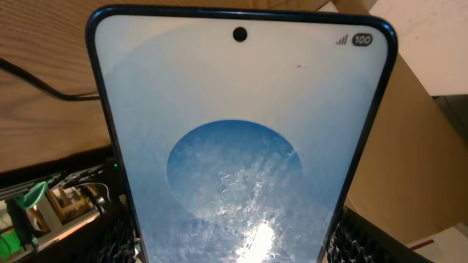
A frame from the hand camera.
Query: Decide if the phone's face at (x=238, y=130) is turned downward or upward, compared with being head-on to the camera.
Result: Down
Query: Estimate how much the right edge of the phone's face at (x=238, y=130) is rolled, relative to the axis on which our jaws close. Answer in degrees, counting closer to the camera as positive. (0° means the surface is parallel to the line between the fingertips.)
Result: 1
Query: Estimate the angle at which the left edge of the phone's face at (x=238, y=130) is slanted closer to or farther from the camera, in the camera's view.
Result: Farther by 1°
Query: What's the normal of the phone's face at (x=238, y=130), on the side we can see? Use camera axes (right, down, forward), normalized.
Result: [-0.03, 0.41, -0.91]
